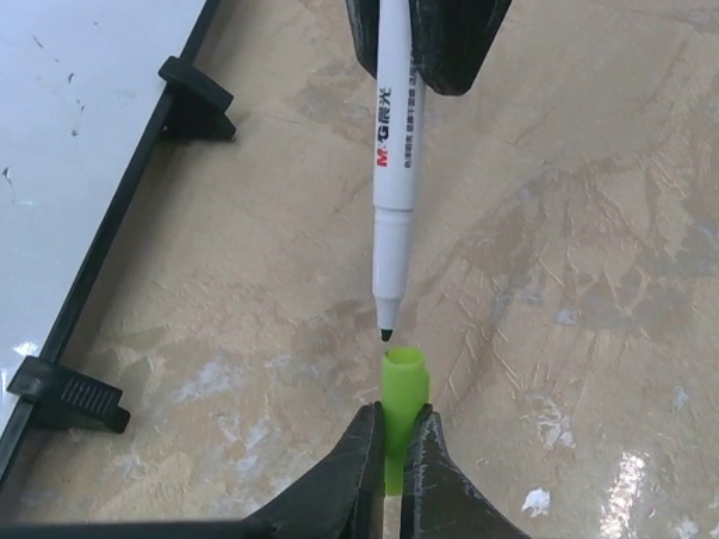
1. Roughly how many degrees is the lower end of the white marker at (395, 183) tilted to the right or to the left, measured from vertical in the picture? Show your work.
Ends: lower (388, 341); upper (402, 0)
Result: left by 2 degrees
